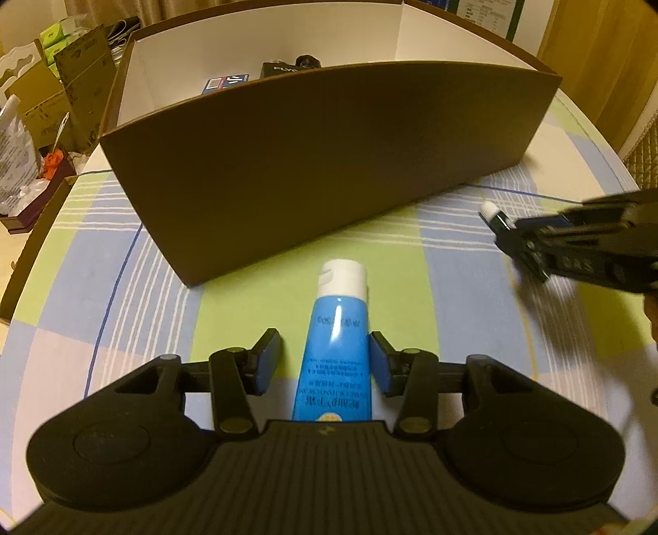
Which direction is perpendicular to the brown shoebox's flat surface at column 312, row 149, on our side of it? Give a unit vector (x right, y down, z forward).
[0.45, 0.78, -0.44]
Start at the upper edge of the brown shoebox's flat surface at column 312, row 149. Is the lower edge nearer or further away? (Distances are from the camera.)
Further away
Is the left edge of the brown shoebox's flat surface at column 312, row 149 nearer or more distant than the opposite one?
Nearer
